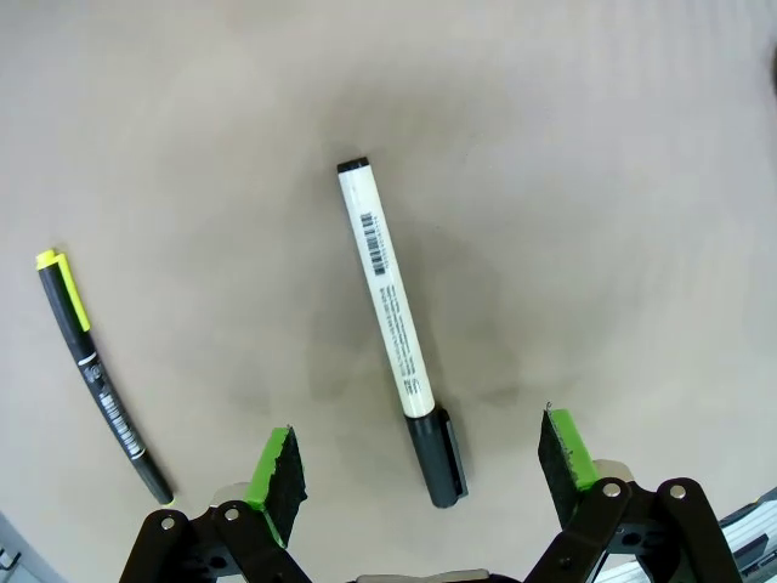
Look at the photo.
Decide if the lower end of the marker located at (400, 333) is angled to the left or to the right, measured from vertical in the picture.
to the right
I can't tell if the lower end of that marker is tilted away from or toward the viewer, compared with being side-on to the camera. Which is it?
away from the viewer
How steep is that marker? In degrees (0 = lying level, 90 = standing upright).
2°
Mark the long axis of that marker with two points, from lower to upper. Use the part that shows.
(451, 505) and (349, 161)
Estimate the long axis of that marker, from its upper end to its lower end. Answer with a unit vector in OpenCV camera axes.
x=0.27, y=0.92, z=0.29
